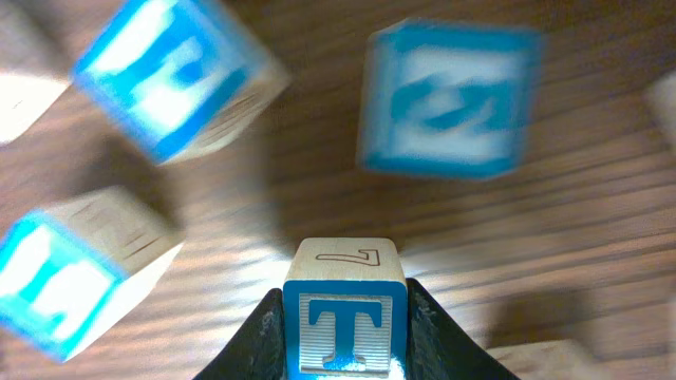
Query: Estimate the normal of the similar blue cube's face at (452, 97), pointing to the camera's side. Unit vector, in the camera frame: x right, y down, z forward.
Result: (-0.08, 0.19, -0.98)
